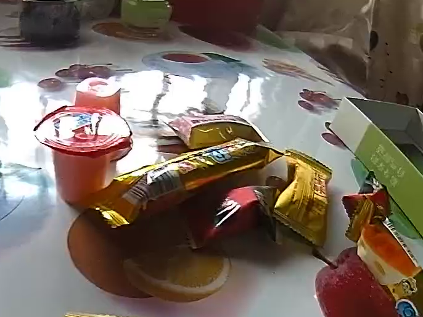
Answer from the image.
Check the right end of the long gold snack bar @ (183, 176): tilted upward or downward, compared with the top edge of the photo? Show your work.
Ends: right (276, 139); left (91, 215)
Result: upward
